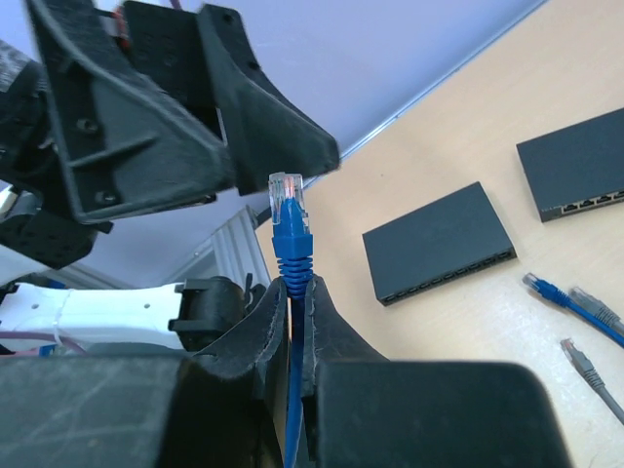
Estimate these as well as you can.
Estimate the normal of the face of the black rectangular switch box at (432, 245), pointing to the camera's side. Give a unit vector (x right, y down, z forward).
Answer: x=-0.54, y=-0.50, z=-0.68
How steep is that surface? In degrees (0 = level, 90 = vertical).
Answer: 1°.
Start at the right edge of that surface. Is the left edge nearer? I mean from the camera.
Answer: Nope.
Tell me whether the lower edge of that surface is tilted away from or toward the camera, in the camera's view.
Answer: Toward.
